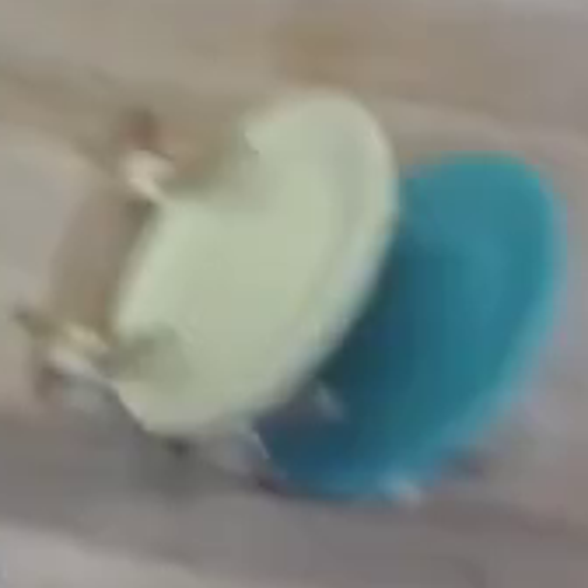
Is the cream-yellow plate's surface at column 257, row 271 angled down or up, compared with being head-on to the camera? Up
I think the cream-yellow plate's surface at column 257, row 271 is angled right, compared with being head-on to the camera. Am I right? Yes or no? No
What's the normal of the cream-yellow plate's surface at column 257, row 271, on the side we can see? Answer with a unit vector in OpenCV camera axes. [-0.75, -0.40, -0.52]
